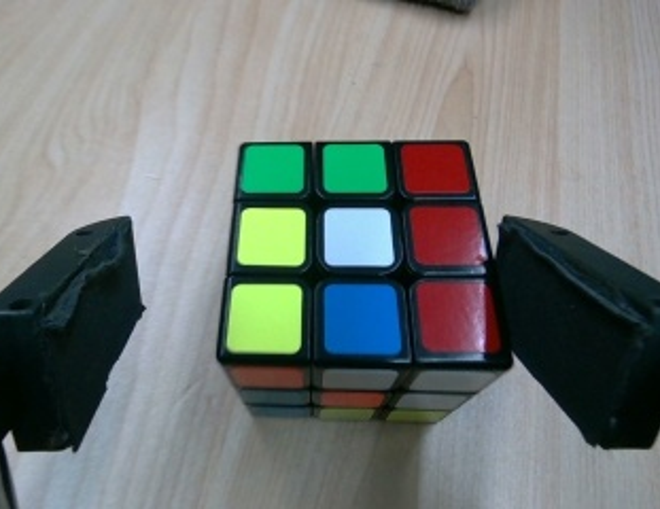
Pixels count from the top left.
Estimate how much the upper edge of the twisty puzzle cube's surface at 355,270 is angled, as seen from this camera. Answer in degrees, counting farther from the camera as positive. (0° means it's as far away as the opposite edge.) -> 27
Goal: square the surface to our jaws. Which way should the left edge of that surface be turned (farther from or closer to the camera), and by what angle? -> Turn it 2° closer to the camera
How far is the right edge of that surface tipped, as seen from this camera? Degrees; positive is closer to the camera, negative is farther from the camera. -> -7
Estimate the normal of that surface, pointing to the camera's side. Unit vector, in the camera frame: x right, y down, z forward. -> [0.06, -0.48, -0.87]
